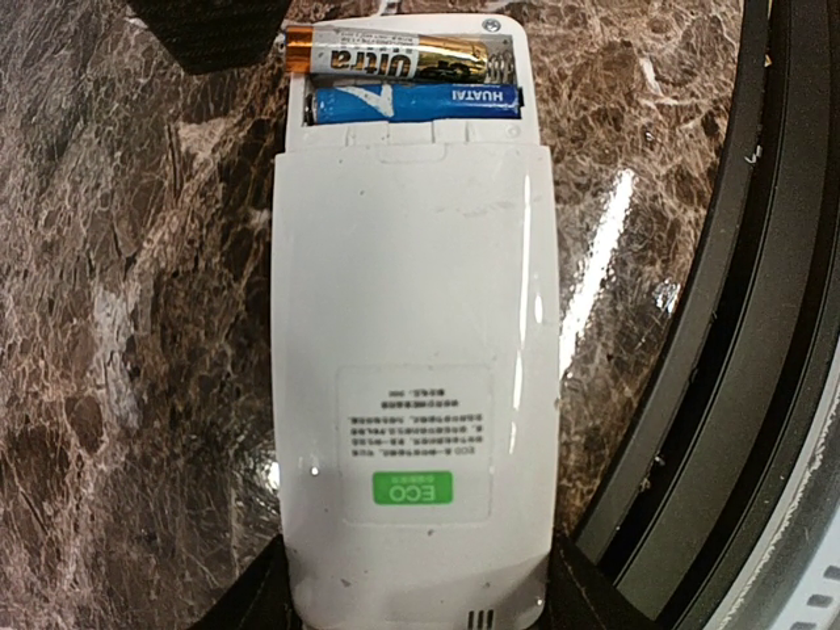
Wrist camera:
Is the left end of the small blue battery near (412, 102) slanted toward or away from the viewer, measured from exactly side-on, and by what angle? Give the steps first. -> Ends: left (307, 110); right (519, 103)
Axis, right to left (right, down, forward): (-1.00, 0.02, 0.02)
Result: 1 degree away
